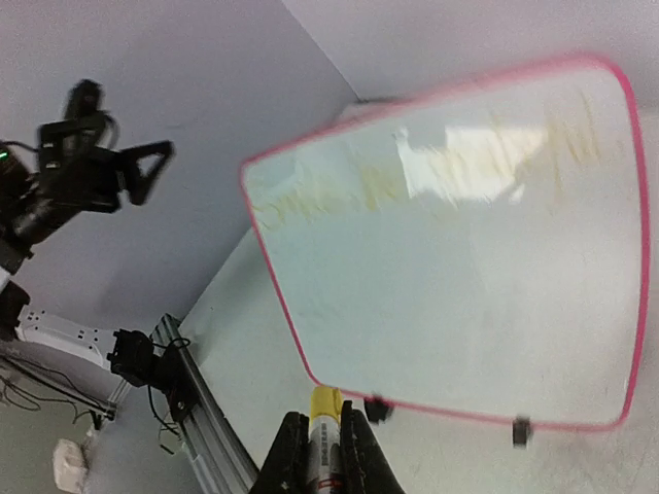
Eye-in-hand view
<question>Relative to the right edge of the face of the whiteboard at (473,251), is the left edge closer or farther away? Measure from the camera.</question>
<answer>farther away</answer>
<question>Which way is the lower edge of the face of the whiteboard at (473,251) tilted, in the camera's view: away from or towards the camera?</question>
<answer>away</answer>
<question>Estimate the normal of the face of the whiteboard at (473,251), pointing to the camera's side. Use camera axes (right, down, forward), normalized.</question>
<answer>[-0.59, 0.38, -0.71]</answer>
